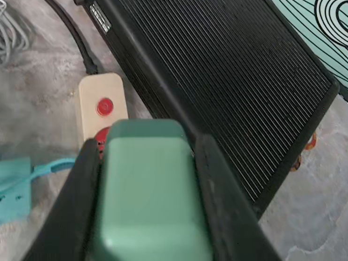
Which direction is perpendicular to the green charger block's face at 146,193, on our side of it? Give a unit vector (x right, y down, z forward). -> x=0.09, y=-0.78, z=-0.61
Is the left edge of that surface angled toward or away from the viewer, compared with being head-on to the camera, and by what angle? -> 5° toward the viewer
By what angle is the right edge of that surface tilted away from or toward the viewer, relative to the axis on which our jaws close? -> 3° away from the viewer
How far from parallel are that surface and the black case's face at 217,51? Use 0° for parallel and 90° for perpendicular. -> 45°
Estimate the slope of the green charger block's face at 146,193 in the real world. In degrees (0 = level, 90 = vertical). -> 44°
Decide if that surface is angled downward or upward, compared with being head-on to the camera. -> upward
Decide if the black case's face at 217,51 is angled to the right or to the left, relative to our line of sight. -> to the right
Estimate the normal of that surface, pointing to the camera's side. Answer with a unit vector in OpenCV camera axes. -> x=0.43, y=-0.16, z=-0.89
